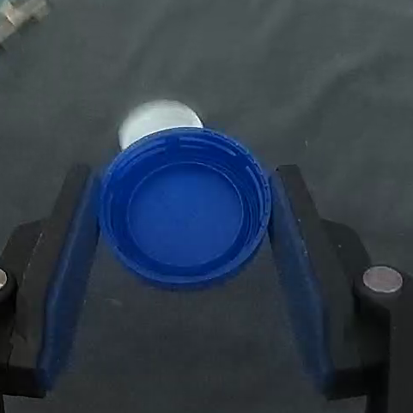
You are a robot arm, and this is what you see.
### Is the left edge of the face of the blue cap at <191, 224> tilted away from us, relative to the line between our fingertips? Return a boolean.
true

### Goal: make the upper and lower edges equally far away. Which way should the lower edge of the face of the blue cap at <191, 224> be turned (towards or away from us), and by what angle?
turn it 26 degrees away from us

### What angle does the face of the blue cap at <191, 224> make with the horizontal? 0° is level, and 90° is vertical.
6 degrees

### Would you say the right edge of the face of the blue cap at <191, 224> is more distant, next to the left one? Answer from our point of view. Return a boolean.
false

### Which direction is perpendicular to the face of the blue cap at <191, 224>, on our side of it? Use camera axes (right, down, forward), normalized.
(-0.21, -0.45, -0.87)

